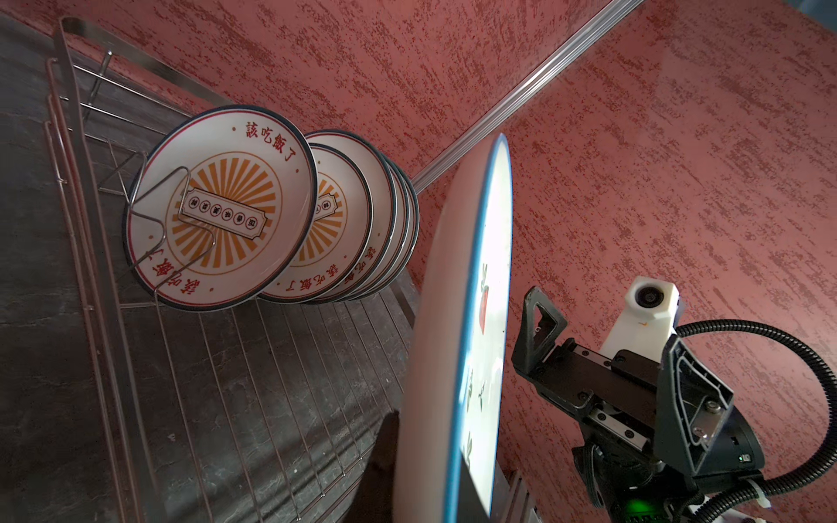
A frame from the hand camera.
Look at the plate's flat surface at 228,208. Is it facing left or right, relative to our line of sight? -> Left.
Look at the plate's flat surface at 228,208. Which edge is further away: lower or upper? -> The upper edge.
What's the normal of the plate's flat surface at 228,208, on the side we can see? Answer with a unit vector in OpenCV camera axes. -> [-0.09, -0.23, -0.97]
